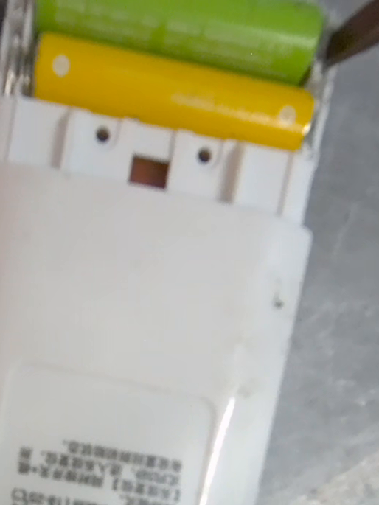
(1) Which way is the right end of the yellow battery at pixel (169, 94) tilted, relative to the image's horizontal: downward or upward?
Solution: Down.
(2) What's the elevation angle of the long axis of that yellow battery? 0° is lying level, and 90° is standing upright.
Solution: 2°.
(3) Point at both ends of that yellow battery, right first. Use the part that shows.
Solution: (309, 123) and (35, 65)
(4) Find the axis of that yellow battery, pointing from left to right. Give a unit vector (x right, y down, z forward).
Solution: [0.96, 0.23, 0.17]
